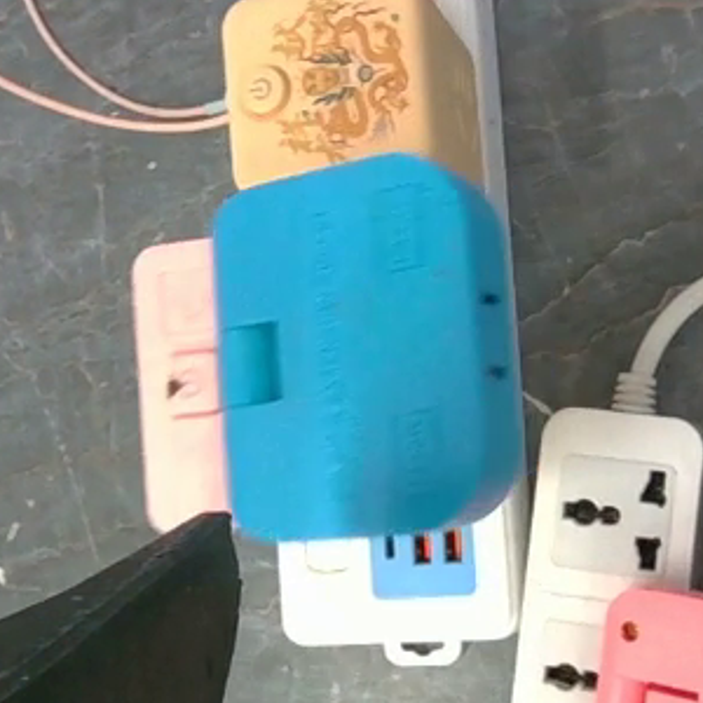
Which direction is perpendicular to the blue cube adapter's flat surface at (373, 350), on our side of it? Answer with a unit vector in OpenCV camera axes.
(-0.53, -0.10, -0.84)
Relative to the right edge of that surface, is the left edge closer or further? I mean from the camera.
further
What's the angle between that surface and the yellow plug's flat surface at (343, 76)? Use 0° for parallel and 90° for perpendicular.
10 deg
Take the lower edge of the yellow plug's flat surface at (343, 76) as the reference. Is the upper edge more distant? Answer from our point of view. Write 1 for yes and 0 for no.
1
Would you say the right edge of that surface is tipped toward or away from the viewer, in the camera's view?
toward
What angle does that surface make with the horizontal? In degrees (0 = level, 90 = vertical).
2 deg
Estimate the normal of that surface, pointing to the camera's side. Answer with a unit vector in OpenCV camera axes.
(-0.37, -0.07, -0.93)
